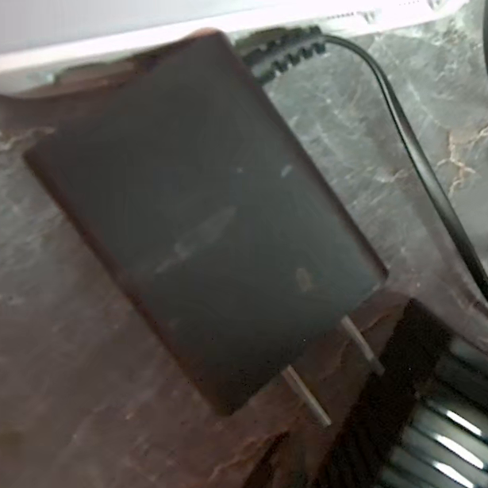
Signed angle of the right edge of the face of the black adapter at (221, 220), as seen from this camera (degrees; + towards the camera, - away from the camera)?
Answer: 4
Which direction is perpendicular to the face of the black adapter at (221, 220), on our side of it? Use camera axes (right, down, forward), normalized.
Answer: [-0.03, 0.09, -1.00]
